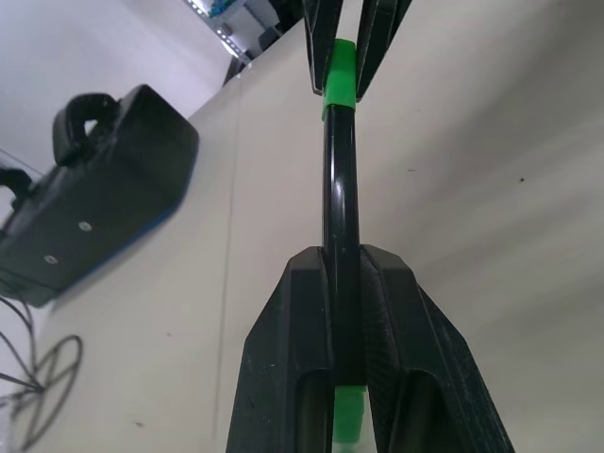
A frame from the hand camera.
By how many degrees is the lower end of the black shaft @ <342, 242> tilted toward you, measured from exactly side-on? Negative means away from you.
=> 34
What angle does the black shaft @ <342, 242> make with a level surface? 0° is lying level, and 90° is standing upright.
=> 8 degrees
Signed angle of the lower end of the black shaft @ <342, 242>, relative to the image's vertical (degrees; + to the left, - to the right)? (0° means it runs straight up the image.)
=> -4
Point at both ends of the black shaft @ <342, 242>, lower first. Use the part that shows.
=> <352, 384> and <333, 105>
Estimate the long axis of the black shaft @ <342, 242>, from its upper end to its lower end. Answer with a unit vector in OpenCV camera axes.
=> [0.00, 0.85, -0.53]
